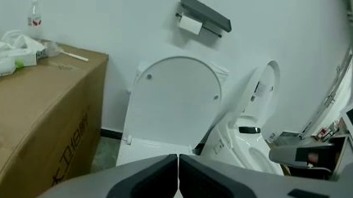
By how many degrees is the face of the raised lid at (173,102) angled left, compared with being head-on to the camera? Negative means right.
-11
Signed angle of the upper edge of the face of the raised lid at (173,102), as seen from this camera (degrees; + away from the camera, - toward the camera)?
-28
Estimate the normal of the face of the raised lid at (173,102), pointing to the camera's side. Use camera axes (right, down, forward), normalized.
x=0.19, y=0.44, z=-0.88
